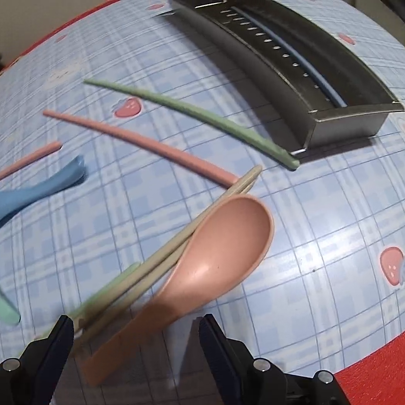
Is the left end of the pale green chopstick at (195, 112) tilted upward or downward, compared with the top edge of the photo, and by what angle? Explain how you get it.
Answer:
Ends: left (83, 80); right (298, 166)
Result: Up by 22°
